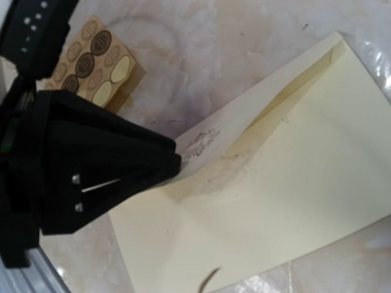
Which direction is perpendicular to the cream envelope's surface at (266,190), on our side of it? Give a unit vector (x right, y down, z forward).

[-0.51, -0.14, -0.85]

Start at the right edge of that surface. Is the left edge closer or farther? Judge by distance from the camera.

Farther.

